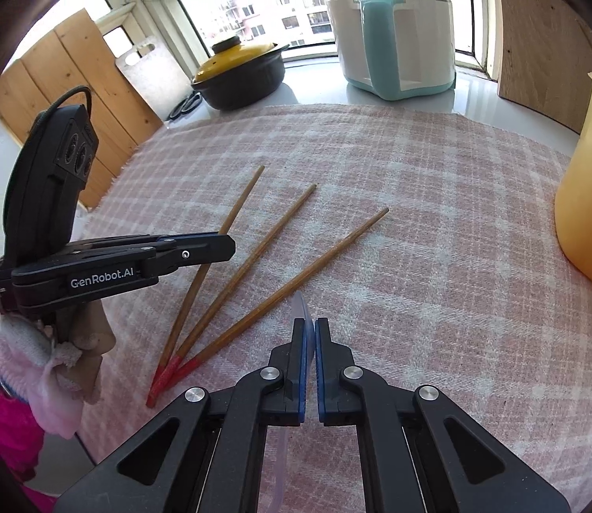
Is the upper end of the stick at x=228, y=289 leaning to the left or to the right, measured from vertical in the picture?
To the right.
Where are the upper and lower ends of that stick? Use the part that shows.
x=315, y=184 and x=151, y=398
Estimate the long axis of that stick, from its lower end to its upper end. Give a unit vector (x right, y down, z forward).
(0.61, -0.77, 0.21)
